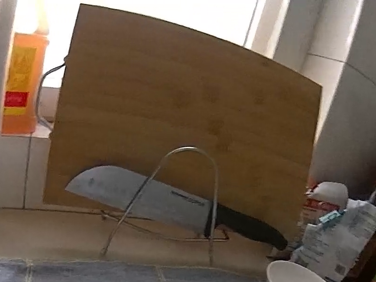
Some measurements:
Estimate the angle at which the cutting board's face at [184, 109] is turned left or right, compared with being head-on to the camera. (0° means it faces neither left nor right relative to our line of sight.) 22° right
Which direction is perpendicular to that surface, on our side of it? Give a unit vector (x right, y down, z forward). [0.38, -0.04, -0.92]
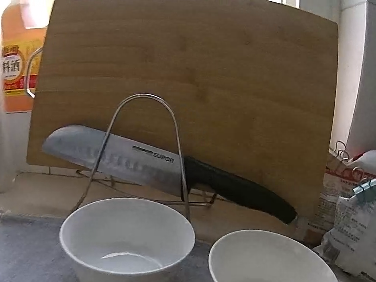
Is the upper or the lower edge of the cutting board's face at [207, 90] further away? The upper edge
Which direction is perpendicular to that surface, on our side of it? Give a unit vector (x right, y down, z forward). [-0.09, -0.08, -0.99]
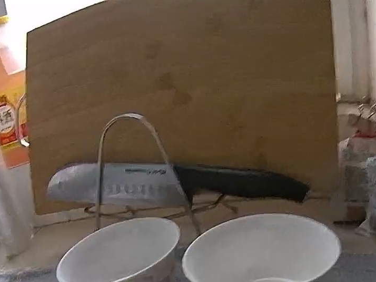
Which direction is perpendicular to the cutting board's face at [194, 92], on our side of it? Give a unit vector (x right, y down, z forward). [-0.33, -0.06, -0.94]
